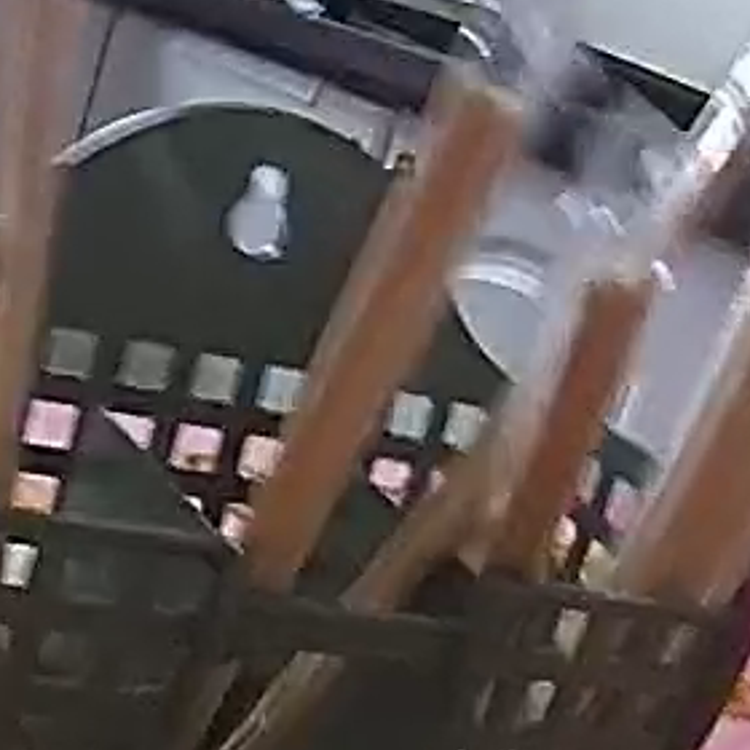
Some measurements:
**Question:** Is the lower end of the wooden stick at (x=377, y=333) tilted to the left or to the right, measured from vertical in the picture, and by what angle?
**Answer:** Left by 25°.

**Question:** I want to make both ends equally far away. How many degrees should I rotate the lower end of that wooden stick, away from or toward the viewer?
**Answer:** Turn it toward the viewer by 31°.

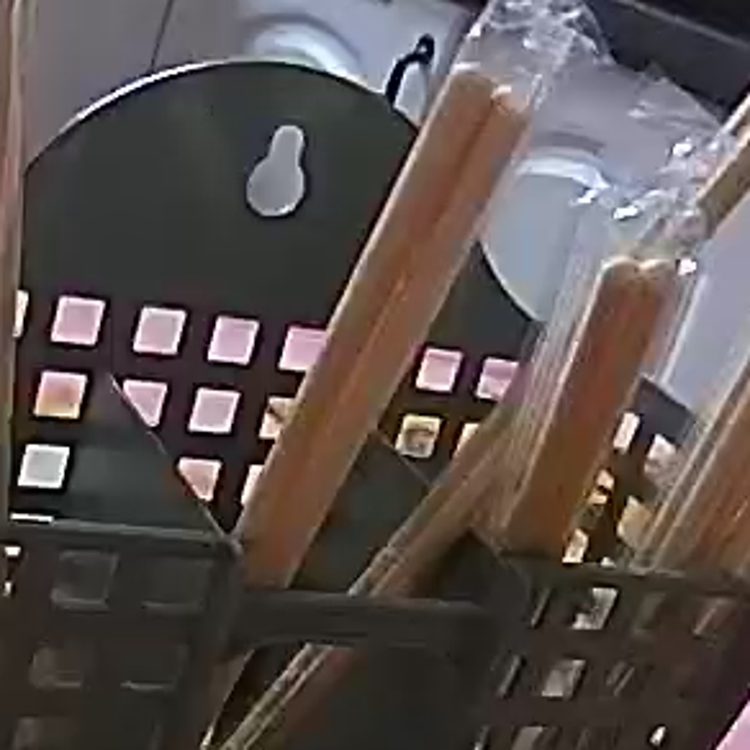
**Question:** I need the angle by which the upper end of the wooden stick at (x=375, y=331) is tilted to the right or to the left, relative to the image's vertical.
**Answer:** Right by 27°.

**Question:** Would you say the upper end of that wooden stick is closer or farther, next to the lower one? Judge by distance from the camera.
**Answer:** Closer.

